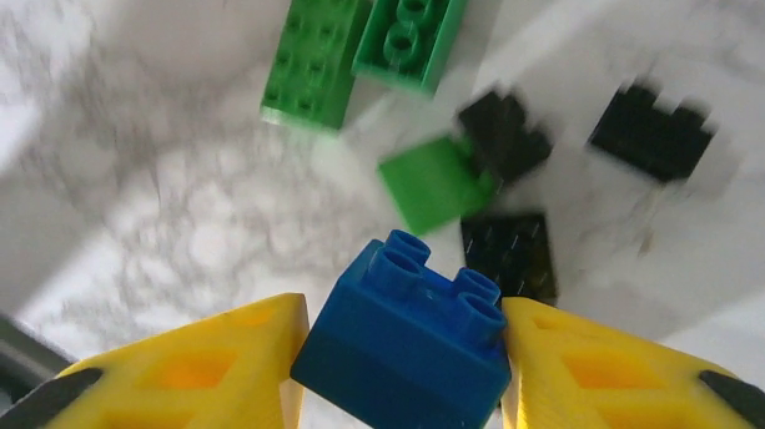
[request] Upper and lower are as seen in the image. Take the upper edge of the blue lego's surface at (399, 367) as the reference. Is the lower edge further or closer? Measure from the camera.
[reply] Further.
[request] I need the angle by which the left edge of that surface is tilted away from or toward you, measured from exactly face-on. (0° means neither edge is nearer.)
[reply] Away by 8 degrees.
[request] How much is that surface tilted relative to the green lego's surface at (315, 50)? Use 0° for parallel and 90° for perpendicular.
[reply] 10 degrees.
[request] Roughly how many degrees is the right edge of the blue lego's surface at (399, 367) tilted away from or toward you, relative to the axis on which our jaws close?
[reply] Toward by 6 degrees.
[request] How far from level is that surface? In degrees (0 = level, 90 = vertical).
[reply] 13 degrees.
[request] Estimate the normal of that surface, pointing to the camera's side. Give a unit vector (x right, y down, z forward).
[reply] [-0.16, 0.18, -0.97]
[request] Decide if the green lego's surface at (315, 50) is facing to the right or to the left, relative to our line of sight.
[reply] Left.
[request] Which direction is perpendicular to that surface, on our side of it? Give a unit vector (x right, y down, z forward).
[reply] [-0.27, 0.04, -0.96]
